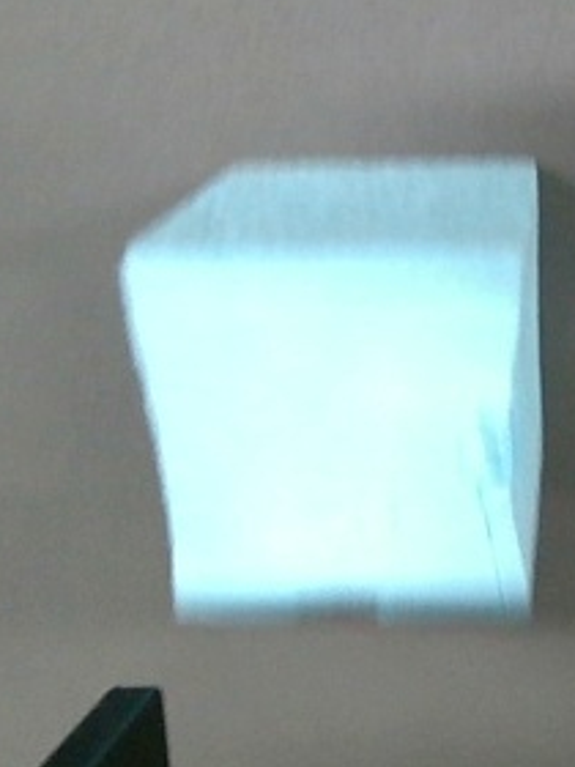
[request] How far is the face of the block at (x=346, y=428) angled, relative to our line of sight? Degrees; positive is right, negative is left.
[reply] -13
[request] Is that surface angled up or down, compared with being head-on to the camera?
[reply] down
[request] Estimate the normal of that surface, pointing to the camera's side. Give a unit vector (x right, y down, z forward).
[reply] [-0.26, 0.34, -0.90]
